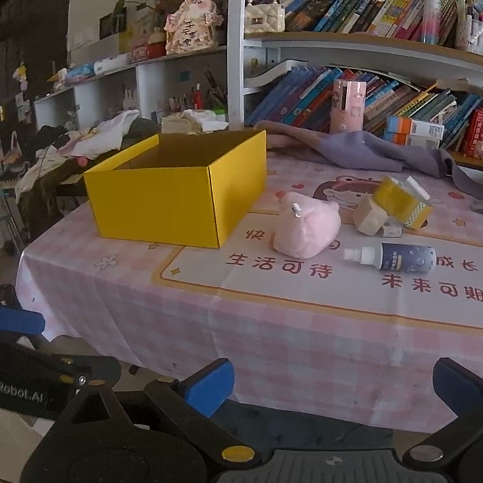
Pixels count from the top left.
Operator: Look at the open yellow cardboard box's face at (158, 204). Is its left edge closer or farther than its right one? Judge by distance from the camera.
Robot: Farther.
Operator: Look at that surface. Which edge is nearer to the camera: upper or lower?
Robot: Upper.
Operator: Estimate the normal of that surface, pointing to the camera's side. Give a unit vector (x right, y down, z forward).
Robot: [-0.36, 0.53, -0.77]
